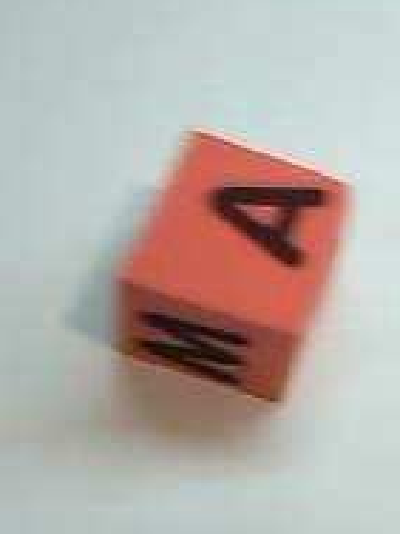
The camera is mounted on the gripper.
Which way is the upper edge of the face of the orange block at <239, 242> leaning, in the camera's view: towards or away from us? away
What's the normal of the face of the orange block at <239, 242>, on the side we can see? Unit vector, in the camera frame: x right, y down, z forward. x=0.03, y=-0.44, z=-0.90
